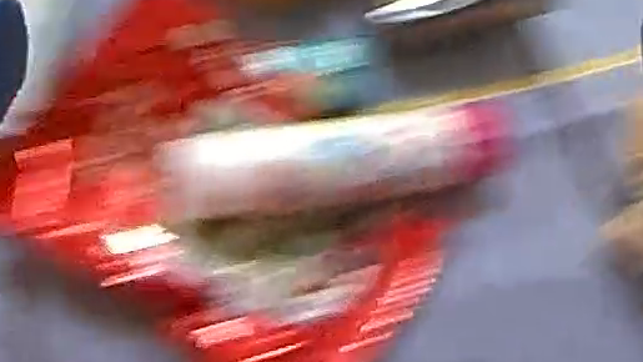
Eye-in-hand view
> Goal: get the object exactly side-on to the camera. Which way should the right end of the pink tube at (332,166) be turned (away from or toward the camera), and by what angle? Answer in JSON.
{"turn": "toward", "degrees": 17}
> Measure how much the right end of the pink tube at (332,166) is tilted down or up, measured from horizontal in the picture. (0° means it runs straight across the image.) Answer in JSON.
{"direction": "up", "degrees": 8}
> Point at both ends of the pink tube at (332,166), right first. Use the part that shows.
(506,135) and (156,184)
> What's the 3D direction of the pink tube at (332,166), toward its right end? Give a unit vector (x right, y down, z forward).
[0.95, -0.14, 0.27]
